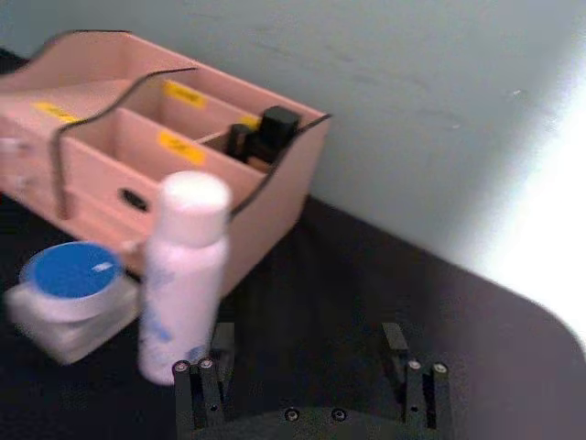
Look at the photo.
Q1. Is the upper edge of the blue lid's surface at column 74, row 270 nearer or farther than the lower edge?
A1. Farther.

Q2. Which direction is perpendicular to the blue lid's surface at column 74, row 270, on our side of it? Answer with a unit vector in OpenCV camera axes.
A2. x=0.25, y=-0.79, z=-0.56

